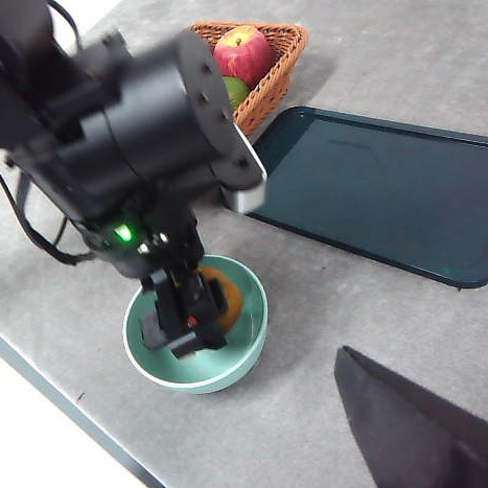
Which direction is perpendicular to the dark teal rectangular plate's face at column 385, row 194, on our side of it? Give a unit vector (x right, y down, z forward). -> x=-0.21, y=-0.61, z=-0.77
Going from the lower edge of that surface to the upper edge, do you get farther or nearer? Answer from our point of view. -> Farther
